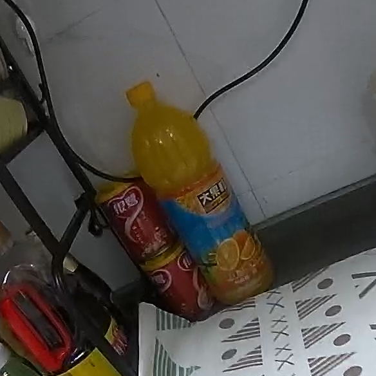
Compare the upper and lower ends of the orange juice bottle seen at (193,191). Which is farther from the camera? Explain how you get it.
Ends: upper (135,86); lower (252,297)
Axis, lower to upper (right, down, forward): x=-0.48, y=-0.85, z=-0.23
Result: The lower end

